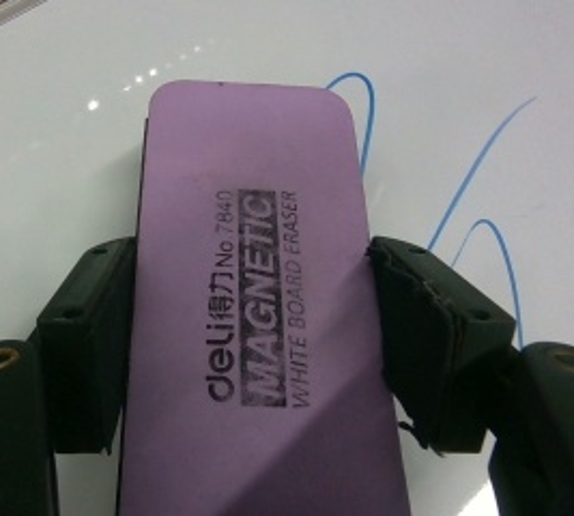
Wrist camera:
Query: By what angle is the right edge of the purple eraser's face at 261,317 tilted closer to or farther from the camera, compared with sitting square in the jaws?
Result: 4° farther from the camera
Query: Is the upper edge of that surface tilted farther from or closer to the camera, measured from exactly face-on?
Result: farther from the camera
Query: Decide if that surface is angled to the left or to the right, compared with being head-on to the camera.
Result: to the right
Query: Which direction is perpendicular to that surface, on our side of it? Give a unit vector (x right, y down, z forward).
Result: (0.21, -0.40, -0.89)
